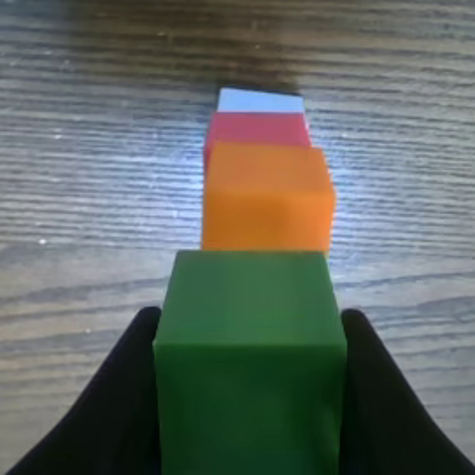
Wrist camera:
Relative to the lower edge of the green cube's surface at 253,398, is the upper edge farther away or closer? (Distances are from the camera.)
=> closer
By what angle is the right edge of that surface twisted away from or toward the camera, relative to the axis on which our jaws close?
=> 1 degree away
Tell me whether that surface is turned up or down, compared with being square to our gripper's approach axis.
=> up
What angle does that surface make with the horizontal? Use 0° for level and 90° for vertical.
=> 9 degrees
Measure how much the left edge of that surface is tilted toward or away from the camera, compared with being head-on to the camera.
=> 0 degrees
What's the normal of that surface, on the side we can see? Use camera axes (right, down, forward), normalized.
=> [-0.02, 0.36, -0.93]
